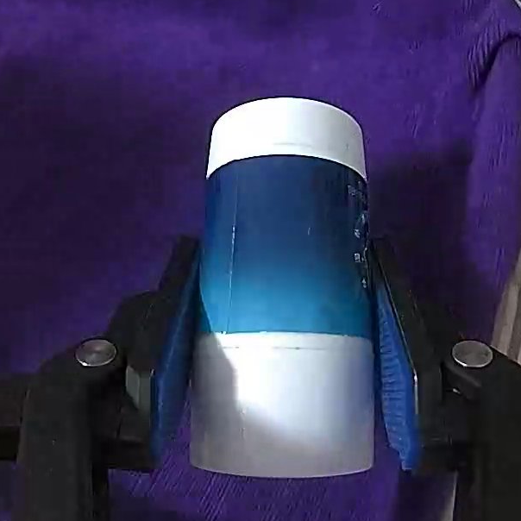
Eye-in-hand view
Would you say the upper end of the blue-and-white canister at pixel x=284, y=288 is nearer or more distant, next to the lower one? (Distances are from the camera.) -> more distant
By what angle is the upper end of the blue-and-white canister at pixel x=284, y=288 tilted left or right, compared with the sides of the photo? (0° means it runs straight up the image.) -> 1 deg right
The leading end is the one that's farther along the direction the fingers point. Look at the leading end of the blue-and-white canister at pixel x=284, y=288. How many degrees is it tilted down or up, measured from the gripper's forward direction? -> 45 deg up
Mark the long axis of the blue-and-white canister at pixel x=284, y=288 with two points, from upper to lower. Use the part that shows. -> x=285, y=98 and x=282, y=477
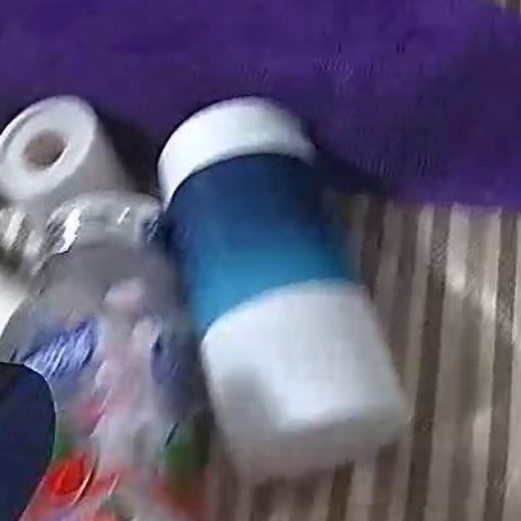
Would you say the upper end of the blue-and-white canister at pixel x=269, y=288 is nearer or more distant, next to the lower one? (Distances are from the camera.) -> more distant
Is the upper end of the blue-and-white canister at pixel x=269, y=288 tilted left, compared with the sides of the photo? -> yes
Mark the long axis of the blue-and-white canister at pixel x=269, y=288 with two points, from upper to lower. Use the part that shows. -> x=215, y=105 and x=329, y=469
